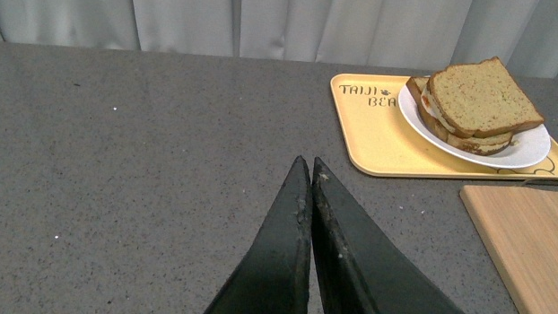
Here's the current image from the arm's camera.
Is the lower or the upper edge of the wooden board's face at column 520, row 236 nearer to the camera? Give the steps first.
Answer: Normal (right, down, forward): [0.10, -0.70, -0.71]
Result: The lower edge
